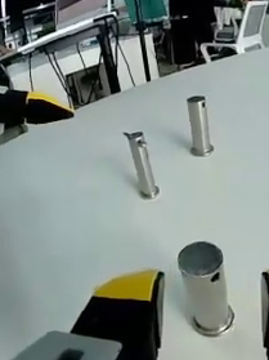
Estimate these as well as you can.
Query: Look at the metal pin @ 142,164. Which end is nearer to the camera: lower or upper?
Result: The upper end
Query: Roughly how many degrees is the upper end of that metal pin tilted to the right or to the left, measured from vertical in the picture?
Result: 13° to the left
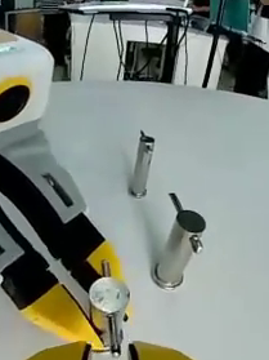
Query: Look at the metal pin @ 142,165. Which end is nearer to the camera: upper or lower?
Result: The upper end
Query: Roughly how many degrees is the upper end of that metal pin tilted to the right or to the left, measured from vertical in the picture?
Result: 11° to the right
